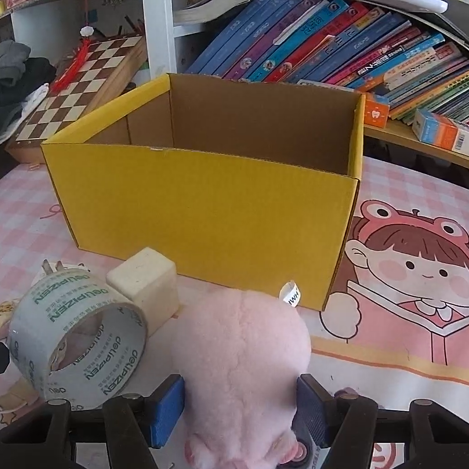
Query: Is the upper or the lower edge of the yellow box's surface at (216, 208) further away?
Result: The lower edge.
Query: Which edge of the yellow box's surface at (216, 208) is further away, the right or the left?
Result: The left edge.
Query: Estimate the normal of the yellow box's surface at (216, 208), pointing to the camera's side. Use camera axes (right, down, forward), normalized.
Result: [-0.33, 0.62, -0.71]
